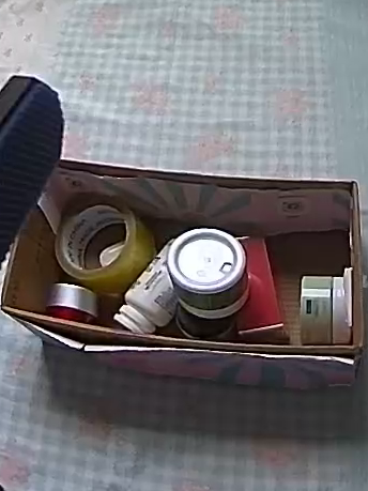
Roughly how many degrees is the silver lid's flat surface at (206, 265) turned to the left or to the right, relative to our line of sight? left by 10°
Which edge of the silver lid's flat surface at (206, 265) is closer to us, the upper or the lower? lower
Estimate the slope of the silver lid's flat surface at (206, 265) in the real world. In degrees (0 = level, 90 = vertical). 5°
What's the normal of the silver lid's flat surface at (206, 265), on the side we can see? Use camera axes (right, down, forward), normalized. [-0.18, -0.49, -0.86]
